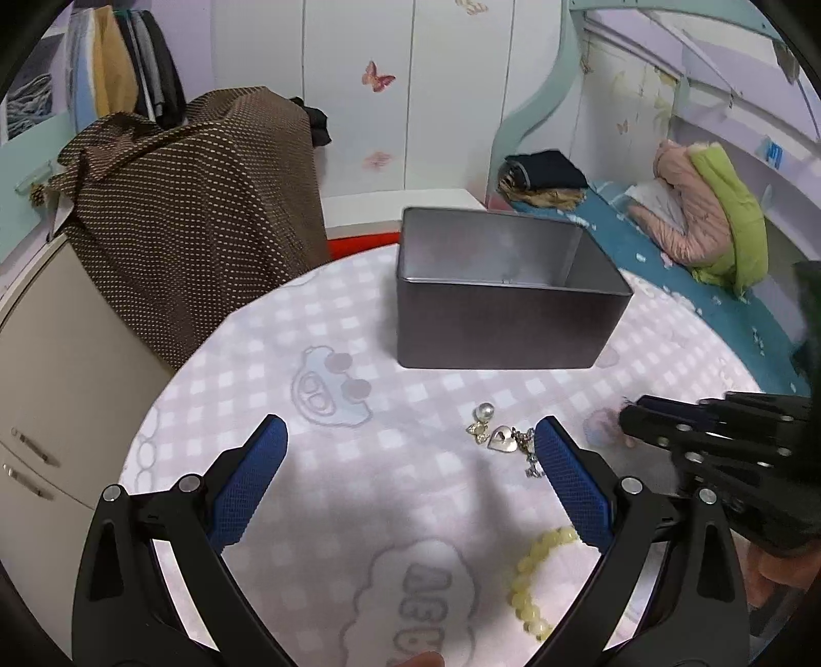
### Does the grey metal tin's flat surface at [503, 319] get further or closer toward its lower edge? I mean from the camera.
further

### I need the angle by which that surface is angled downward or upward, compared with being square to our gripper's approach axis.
30 deg downward

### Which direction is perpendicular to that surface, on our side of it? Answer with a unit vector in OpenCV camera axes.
x=-0.03, y=0.72, z=-0.70

